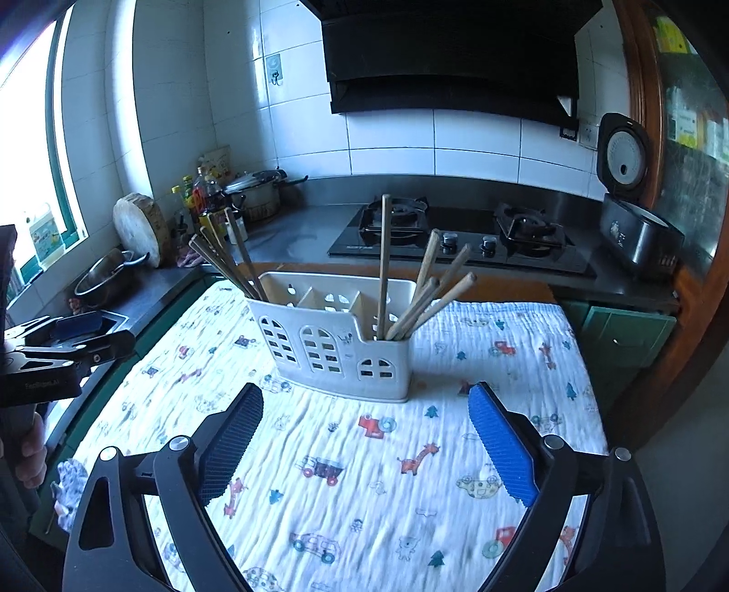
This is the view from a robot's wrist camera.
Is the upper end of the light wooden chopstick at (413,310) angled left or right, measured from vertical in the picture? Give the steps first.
Ends: upper (437,280); lower (389,341)
Result: Right.
